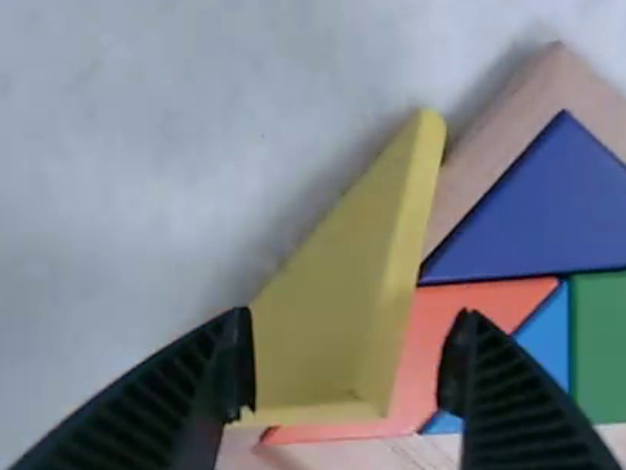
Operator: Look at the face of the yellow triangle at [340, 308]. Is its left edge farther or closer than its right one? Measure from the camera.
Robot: Farther.
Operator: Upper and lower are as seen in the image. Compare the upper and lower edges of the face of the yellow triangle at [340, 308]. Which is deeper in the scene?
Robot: Upper.
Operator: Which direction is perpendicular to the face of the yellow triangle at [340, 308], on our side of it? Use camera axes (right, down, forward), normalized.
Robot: x=-0.71, y=-0.54, z=-0.45
